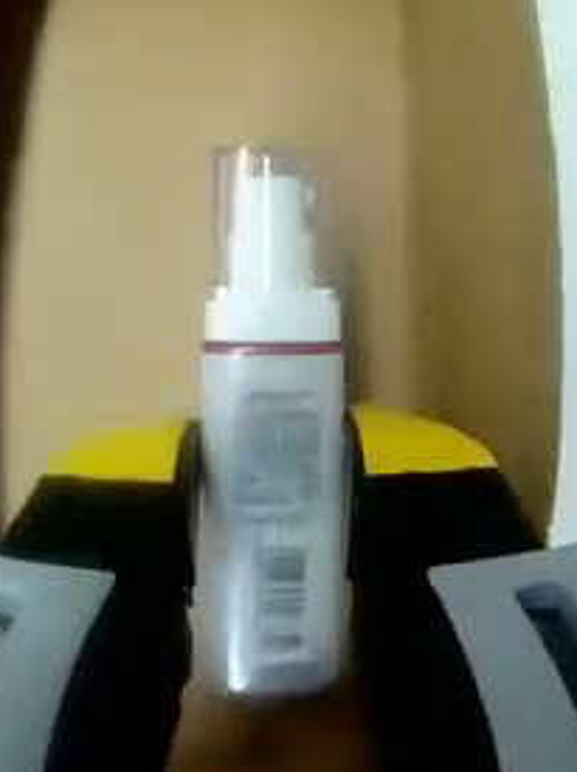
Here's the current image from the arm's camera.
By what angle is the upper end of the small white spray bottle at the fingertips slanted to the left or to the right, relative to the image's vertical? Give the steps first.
Ends: upper x=267, y=147; lower x=270, y=700
Result: 0°.
